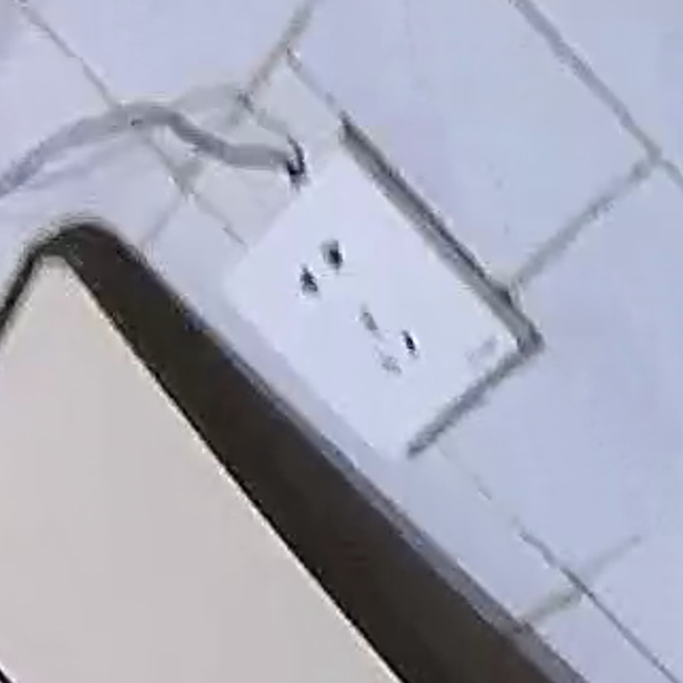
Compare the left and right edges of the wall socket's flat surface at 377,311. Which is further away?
Left

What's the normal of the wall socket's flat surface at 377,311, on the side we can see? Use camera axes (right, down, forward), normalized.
(-0.54, 0.54, -0.64)

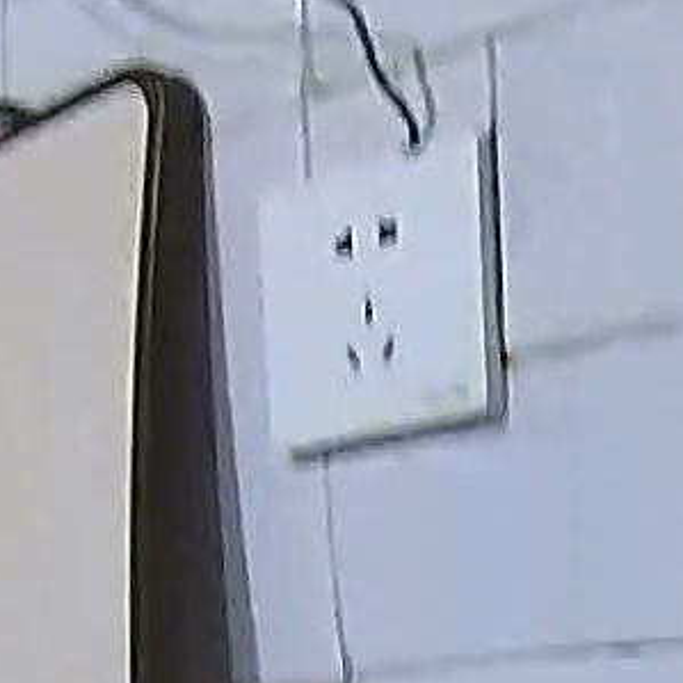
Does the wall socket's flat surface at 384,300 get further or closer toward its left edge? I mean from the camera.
Further

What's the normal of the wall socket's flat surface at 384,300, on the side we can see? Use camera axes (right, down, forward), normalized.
(-0.66, -0.06, -0.75)

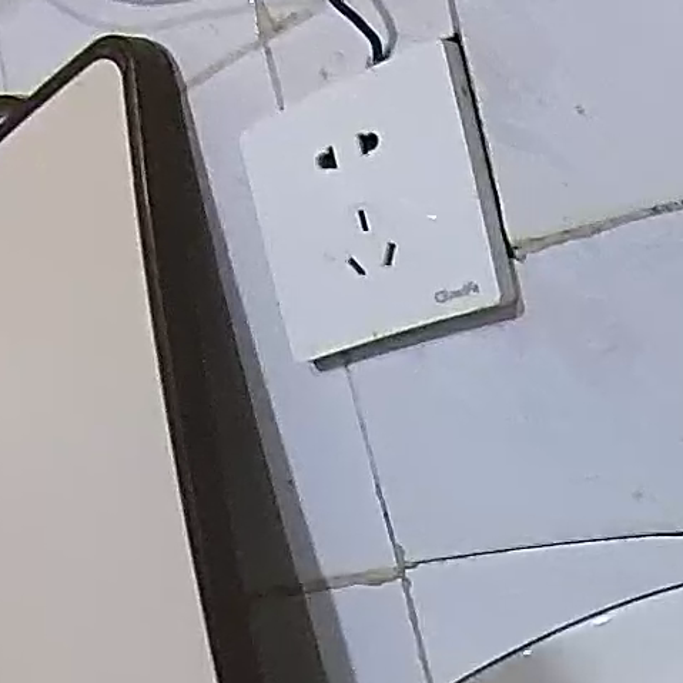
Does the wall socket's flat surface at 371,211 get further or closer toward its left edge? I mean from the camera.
Further

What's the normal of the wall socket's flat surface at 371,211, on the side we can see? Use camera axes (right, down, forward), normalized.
(-0.65, 0.11, -0.75)

